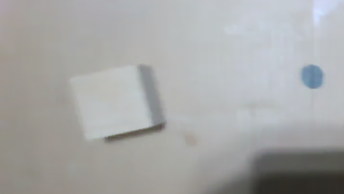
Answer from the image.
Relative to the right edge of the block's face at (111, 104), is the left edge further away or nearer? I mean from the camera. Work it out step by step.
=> Normal (right, down, forward): (-0.21, 0.01, -0.98)
Result: further away
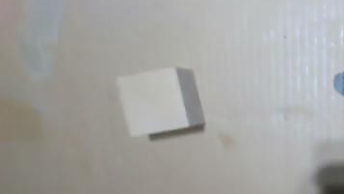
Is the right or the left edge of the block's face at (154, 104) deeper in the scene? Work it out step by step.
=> Normal (right, down, forward): (-0.33, 0.02, -0.95)
Result: left
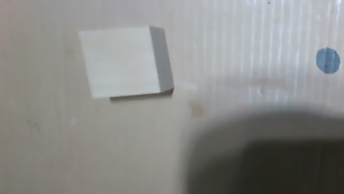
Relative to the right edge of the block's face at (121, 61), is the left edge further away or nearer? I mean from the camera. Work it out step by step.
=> Normal (right, down, forward): (-0.21, 0.11, -0.97)
Result: further away
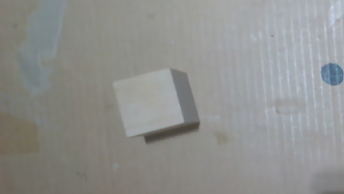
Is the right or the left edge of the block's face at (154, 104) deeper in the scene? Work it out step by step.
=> Normal (right, down, forward): (-0.31, -0.03, -0.95)
Result: left
